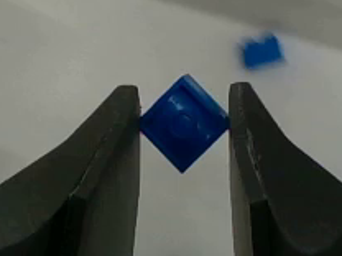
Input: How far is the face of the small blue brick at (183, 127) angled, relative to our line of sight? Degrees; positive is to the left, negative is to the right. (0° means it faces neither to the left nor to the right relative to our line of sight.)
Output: -1
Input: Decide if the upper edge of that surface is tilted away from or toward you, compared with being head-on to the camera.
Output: toward
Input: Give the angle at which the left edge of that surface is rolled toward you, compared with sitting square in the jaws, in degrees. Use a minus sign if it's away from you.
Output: 4
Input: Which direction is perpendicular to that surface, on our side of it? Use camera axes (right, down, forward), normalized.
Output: [0.00, 0.28, -0.96]
